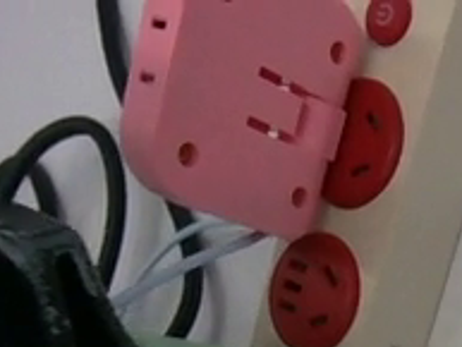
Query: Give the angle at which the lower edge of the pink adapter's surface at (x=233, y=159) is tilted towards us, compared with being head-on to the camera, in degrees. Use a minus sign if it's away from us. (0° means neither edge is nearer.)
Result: -12
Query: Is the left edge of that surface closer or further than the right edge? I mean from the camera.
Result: Closer
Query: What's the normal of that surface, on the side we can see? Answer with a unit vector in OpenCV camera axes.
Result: (0.54, 0.18, -0.83)
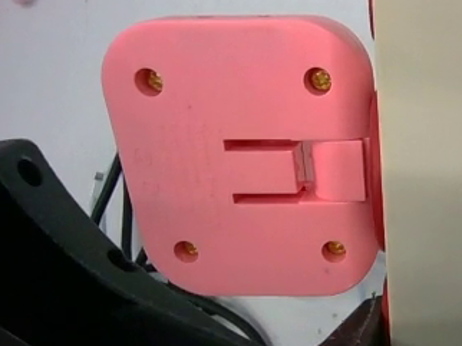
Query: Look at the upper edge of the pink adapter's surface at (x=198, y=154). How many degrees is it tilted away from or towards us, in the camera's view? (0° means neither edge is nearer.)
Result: 19 deg towards
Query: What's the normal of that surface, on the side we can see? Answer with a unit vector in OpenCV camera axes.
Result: (-0.35, 0.32, -0.88)
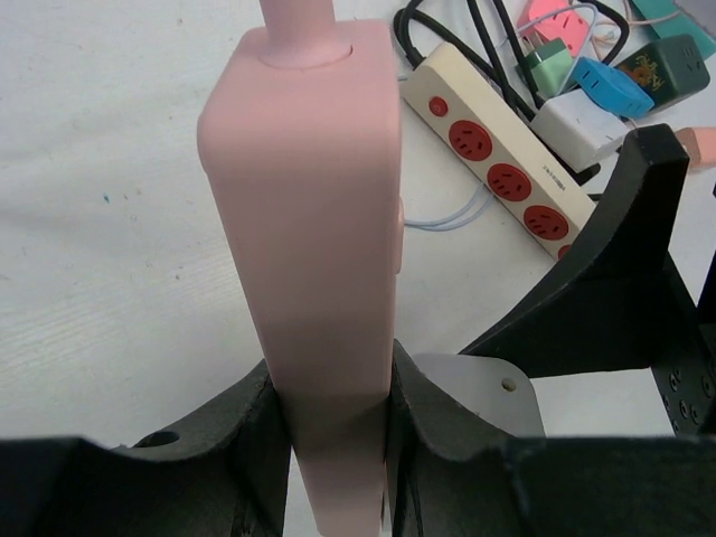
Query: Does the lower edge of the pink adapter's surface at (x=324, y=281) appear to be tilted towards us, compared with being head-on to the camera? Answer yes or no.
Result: No
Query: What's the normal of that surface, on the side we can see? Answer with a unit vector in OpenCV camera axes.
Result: (0.02, 0.68, -0.73)
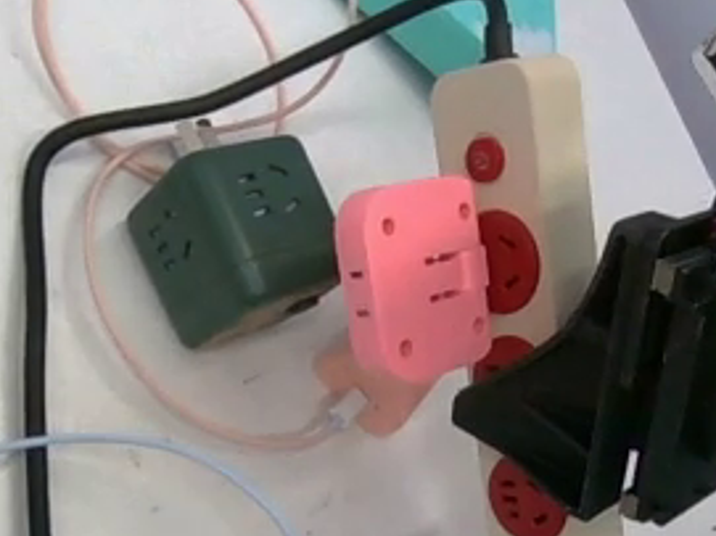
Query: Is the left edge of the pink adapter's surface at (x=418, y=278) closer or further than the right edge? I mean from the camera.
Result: Closer
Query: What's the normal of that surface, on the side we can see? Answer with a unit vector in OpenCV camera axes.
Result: (0.63, -0.04, -0.78)
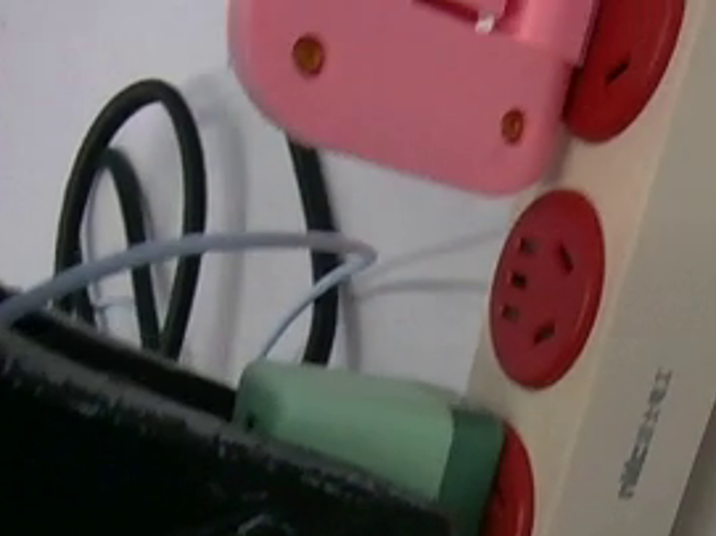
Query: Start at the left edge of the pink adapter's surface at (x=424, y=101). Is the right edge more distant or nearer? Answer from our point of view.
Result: More distant
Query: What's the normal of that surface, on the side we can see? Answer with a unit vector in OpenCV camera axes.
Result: (0.18, 0.20, -0.96)
